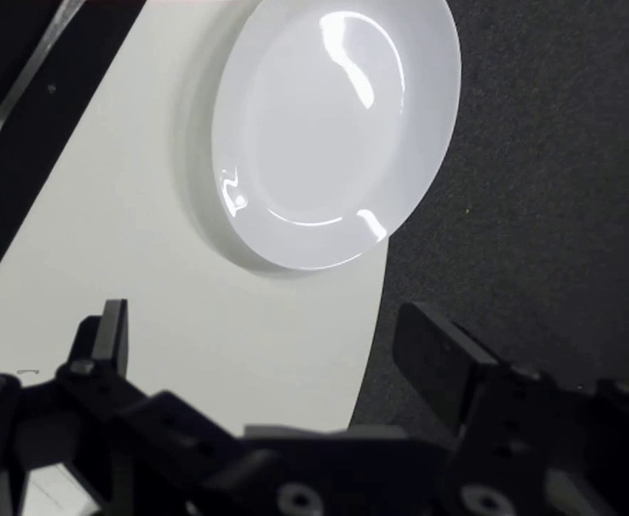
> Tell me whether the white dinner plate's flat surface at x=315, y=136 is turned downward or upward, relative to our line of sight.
downward
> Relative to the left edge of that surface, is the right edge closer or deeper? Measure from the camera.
deeper
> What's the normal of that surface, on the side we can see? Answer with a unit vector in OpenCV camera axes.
(0.63, 0.35, -0.69)
